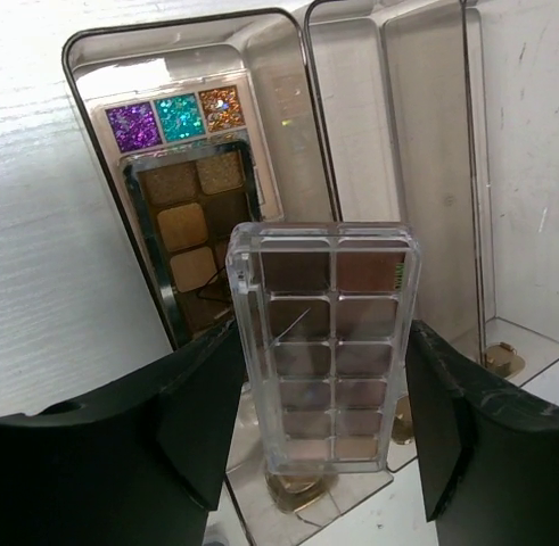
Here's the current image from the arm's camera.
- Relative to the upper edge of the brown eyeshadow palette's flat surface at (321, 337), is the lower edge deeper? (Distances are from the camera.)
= yes
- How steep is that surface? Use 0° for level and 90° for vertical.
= 35 deg
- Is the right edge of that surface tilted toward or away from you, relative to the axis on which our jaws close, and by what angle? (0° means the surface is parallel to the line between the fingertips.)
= away by 1 deg
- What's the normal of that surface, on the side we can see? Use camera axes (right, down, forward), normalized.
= (-0.10, 0.56, -0.82)
